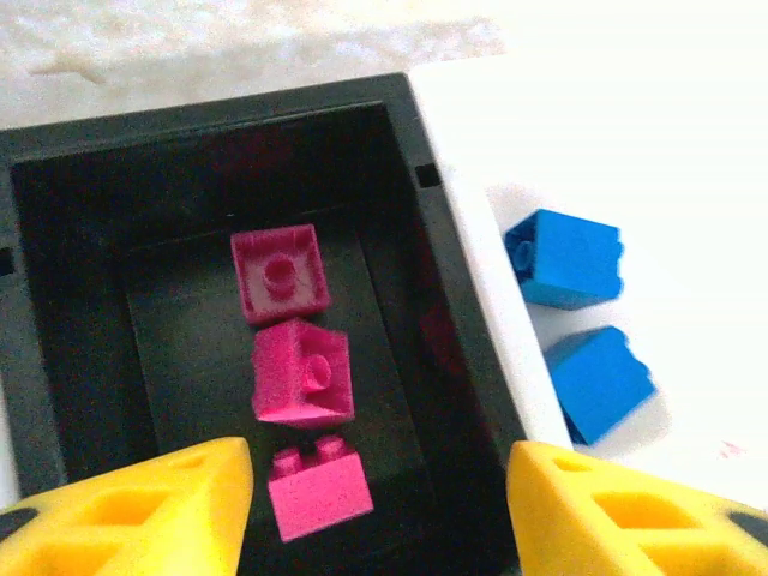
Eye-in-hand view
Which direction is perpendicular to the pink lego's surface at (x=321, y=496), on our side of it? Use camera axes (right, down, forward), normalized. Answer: [0.19, -0.20, -0.96]
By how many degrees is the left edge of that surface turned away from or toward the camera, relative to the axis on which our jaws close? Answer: 10° toward.
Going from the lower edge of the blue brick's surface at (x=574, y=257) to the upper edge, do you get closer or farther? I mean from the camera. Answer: Farther.
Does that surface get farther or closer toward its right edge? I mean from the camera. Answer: Farther.
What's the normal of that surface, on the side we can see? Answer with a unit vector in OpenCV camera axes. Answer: [0.22, -0.20, -0.95]
